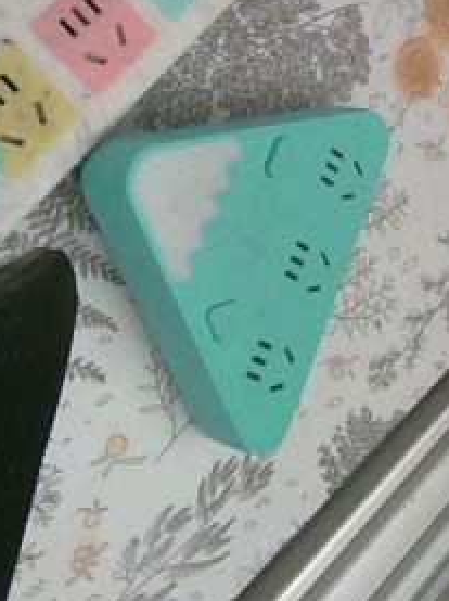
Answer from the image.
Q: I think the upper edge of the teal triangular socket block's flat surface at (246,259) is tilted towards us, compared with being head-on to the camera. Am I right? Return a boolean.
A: true
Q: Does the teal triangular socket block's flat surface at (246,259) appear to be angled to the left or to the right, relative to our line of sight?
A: right
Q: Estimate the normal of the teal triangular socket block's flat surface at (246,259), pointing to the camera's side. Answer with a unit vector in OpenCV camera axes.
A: (0.61, 0.16, -0.78)
